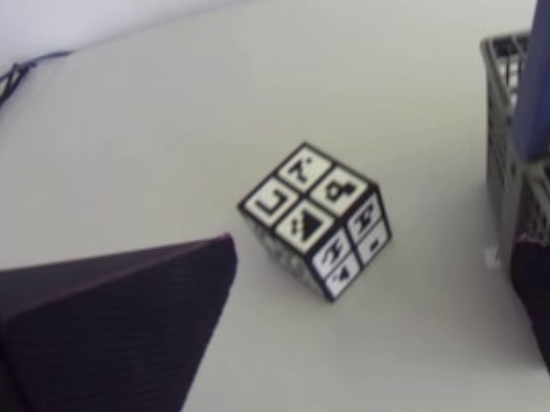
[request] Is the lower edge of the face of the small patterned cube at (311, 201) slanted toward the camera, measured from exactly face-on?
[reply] Yes
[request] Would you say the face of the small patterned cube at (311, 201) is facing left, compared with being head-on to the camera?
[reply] Yes
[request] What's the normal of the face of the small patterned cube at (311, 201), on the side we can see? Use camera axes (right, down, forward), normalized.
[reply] (-0.32, -0.54, -0.77)
